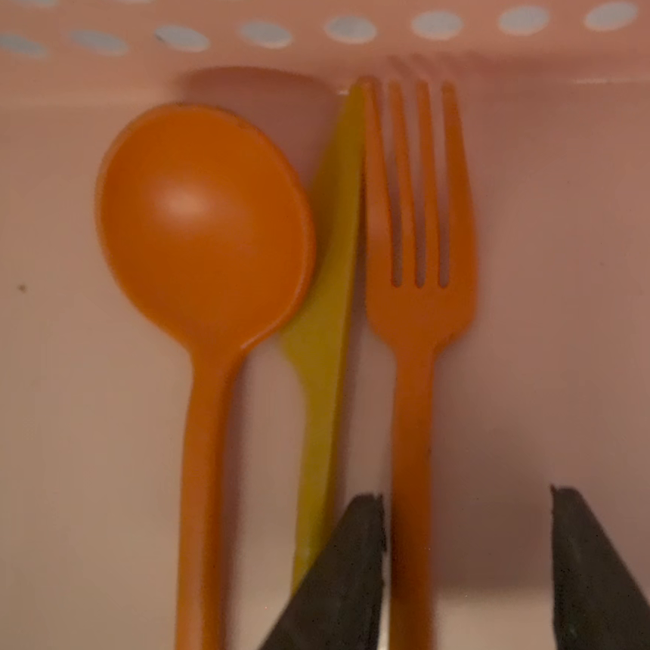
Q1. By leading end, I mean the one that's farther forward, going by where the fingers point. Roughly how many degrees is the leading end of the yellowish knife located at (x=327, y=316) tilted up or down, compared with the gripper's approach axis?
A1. up by 60 degrees

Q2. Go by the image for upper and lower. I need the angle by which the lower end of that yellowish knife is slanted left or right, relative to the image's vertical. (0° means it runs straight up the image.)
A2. left by 5 degrees

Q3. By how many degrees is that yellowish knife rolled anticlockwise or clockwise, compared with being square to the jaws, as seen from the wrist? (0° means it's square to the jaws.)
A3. clockwise by 6 degrees

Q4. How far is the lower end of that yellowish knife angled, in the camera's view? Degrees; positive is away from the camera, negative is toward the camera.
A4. 9

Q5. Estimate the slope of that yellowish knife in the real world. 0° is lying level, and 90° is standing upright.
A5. 0 degrees

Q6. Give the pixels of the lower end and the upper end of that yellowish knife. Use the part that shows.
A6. (x=304, y=585) and (x=348, y=85)

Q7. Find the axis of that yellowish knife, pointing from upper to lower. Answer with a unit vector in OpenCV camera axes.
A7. (-0.07, 0.99, 0.14)

